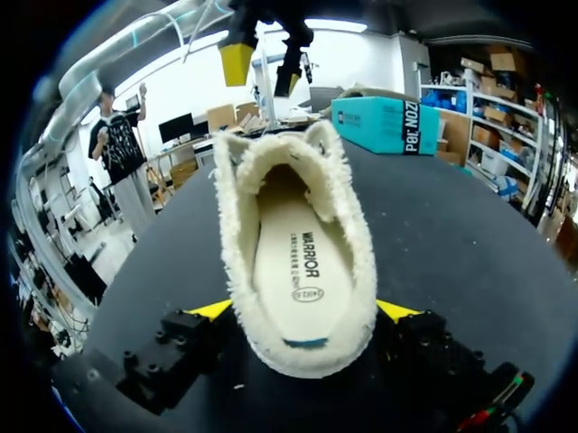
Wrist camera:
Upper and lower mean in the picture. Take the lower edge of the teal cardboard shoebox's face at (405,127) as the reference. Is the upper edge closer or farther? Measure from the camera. closer
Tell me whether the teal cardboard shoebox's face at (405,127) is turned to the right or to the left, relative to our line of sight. right
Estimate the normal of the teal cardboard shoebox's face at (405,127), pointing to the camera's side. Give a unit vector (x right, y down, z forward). x=0.10, y=0.53, z=-0.84
